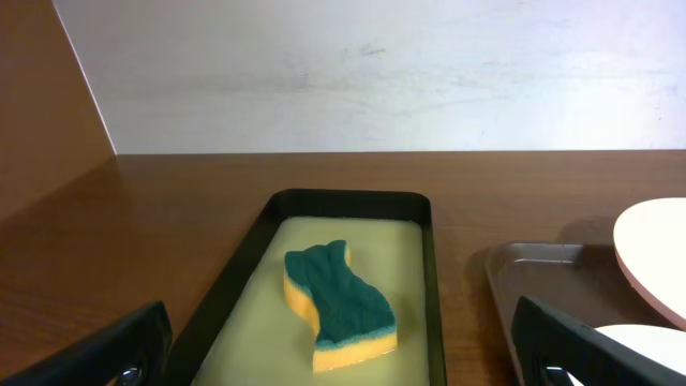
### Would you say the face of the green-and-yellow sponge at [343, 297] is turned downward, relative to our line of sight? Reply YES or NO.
NO

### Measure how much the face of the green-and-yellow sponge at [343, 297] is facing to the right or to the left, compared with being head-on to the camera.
2 deg left

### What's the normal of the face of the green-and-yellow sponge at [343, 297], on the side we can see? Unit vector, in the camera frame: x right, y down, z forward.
x=-0.03, y=-0.87, z=-0.50

